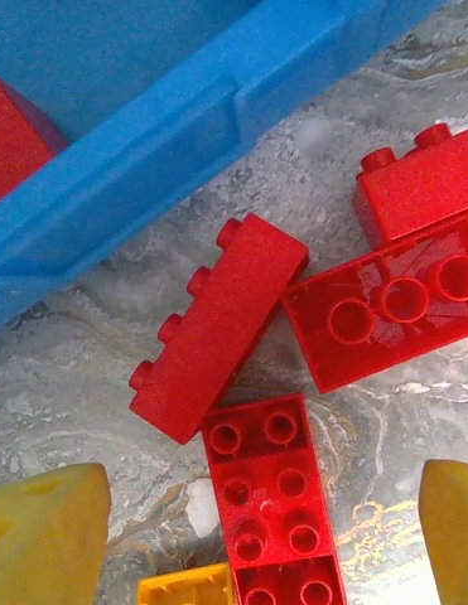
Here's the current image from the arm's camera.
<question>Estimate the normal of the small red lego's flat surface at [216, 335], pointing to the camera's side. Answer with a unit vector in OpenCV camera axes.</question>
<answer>(-0.17, -0.02, -0.99)</answer>
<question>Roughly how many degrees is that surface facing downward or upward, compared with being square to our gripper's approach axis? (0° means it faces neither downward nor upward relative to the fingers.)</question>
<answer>27 degrees up.</answer>
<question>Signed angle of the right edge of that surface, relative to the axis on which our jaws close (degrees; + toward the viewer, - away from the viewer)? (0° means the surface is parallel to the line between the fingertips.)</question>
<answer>6</answer>
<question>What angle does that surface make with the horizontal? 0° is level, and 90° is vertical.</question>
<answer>1 degree.</answer>
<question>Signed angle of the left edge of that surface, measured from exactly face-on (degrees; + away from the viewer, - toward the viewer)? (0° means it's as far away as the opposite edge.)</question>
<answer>12</answer>
